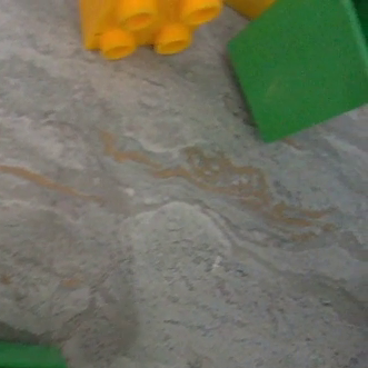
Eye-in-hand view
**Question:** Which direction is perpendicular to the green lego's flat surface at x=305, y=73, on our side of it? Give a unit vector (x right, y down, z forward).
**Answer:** (-0.82, 0.36, -0.44)

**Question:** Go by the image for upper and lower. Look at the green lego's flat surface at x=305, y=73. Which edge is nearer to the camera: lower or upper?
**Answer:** the upper edge

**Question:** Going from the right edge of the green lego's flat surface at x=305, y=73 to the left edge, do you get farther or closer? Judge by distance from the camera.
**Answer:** farther

